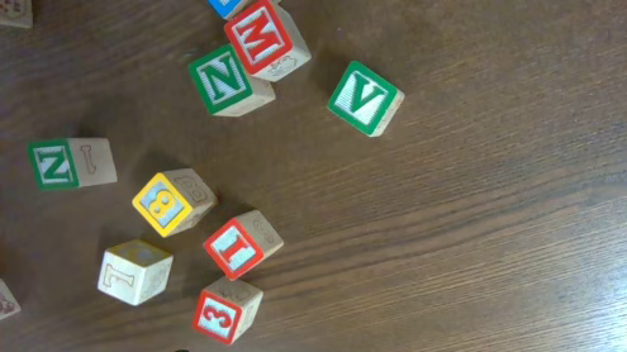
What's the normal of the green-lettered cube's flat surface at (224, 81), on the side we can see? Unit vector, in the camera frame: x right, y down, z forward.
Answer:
[-0.34, 0.10, -0.94]
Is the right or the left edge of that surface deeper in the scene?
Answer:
left
